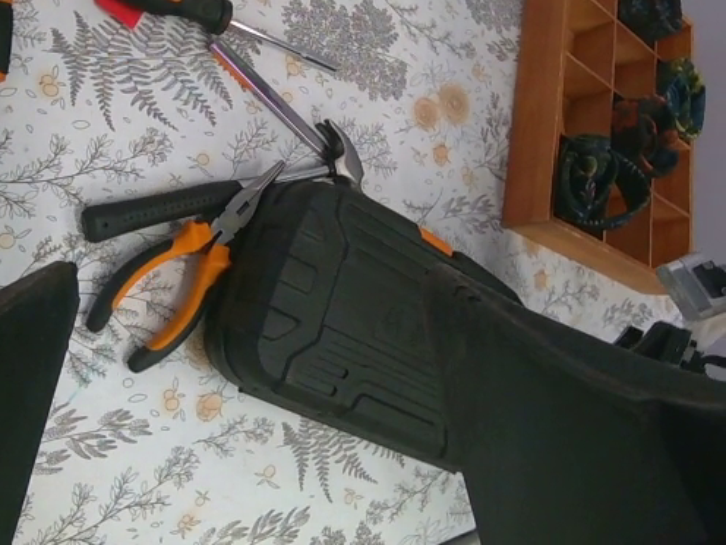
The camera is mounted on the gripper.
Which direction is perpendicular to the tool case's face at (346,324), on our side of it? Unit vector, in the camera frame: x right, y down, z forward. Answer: [0.65, -0.03, -0.76]
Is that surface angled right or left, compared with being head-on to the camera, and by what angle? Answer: right by 39 degrees
